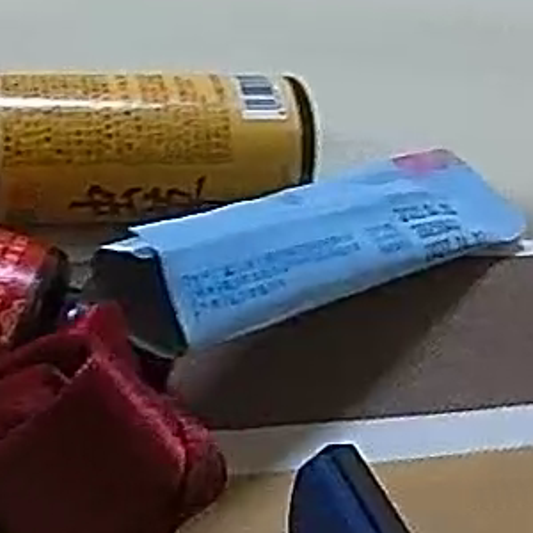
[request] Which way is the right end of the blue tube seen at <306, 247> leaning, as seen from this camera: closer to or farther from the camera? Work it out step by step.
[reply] Ends: right <514, 180>; left <96, 310>
Axis, left to right (right, down, forward): [0.61, -0.19, 0.77]
Result: Farther
